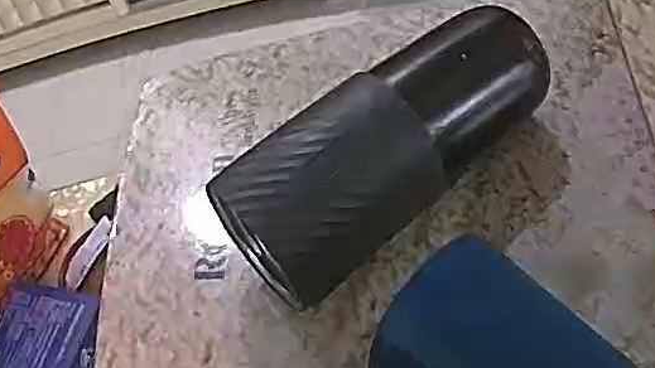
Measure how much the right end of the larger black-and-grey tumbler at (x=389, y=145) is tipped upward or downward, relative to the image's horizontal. Upward by 38 deg
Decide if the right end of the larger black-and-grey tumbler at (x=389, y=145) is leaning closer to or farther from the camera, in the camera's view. Farther from the camera
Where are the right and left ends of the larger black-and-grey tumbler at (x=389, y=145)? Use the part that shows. (x=540, y=36) and (x=248, y=264)
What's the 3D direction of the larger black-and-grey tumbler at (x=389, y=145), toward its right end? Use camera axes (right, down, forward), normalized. [0.75, -0.59, 0.29]
